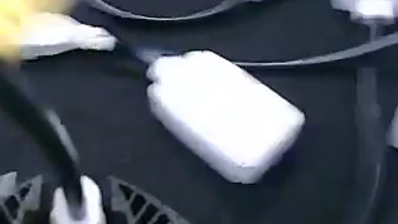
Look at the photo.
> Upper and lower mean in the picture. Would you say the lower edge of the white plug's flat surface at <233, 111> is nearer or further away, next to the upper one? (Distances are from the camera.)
nearer
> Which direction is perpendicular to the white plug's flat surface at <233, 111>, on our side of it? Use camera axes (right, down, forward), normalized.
[-0.03, -0.46, -0.89]
